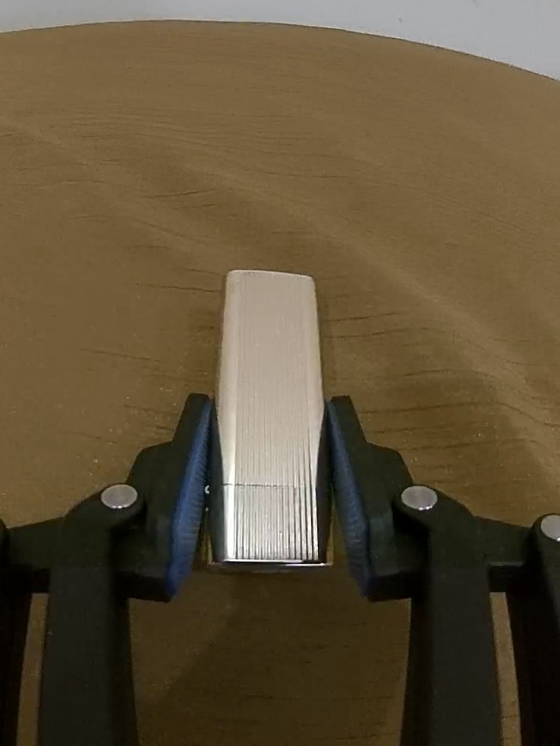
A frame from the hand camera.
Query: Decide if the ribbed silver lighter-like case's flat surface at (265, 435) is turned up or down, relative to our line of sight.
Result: up
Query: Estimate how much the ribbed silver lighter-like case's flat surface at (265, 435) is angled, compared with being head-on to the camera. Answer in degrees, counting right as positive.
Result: 6
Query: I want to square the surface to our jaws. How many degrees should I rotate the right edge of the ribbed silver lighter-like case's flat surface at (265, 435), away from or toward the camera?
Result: turn it toward the camera by 5 degrees
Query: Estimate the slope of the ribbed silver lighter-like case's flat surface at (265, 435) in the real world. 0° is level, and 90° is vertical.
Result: 2 degrees
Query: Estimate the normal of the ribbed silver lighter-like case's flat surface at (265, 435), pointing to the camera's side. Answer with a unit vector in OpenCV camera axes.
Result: (0.12, -0.45, -0.89)
